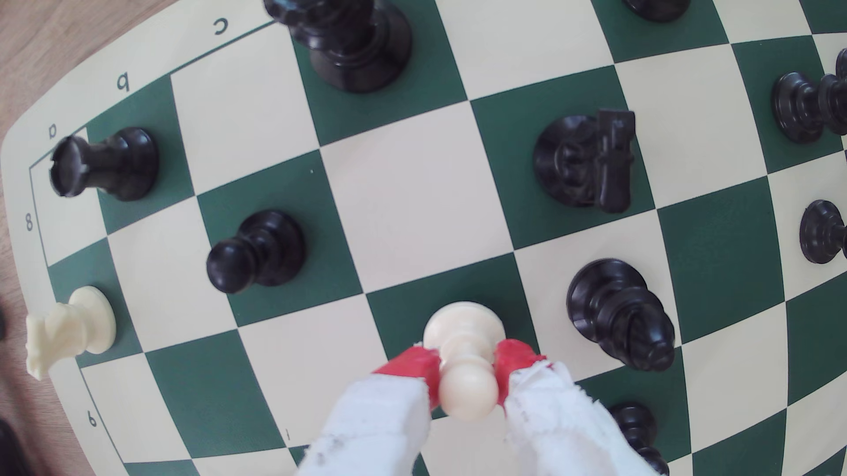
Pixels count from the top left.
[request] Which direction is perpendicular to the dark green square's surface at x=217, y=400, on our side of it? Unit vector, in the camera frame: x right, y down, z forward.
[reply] (-0.09, 0.12, -0.99)
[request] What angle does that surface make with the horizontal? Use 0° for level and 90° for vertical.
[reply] 0 degrees
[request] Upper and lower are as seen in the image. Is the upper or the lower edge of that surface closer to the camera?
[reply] upper
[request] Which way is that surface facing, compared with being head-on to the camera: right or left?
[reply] left
